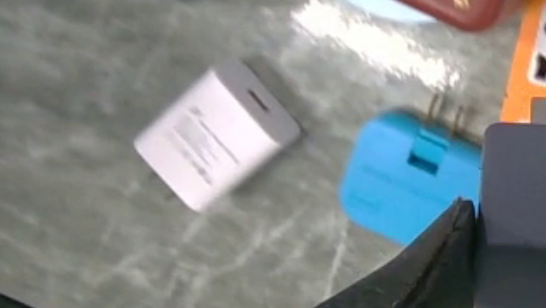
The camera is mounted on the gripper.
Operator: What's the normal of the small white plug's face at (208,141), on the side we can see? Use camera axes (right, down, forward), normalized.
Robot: x=-0.47, y=0.30, z=-0.83
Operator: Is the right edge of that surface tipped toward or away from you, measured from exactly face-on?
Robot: Toward.
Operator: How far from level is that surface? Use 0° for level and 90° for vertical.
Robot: 1 deg.
